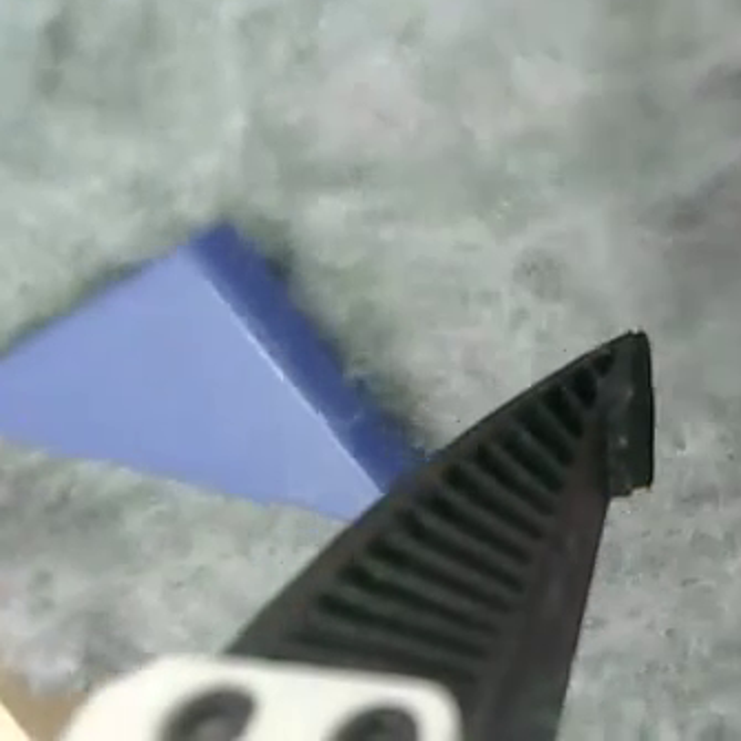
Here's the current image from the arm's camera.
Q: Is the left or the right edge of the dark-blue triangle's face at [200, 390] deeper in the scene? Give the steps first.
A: Normal (right, down, forward): x=-0.33, y=0.44, z=-0.84
Result: left
